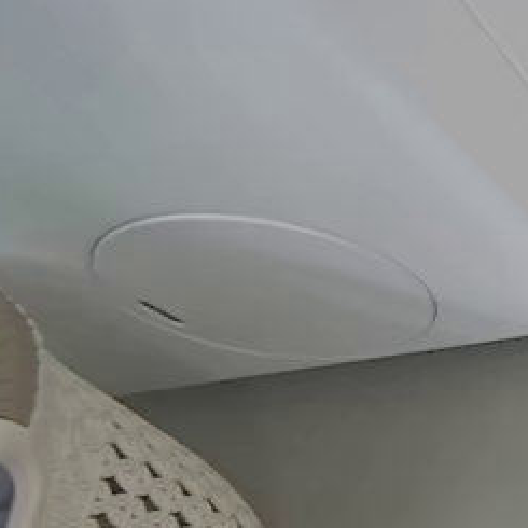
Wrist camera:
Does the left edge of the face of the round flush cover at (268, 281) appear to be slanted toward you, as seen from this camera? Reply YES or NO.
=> NO
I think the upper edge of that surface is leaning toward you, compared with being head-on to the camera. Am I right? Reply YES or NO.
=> YES
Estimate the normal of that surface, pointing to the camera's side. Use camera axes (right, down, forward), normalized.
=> [-0.24, 0.85, -0.46]
